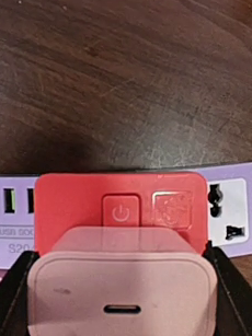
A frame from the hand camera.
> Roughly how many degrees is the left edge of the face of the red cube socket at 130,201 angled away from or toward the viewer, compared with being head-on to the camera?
toward by 2 degrees
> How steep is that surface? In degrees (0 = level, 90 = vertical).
7 degrees
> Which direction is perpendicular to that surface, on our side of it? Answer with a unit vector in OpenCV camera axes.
(0.02, -0.13, -0.99)
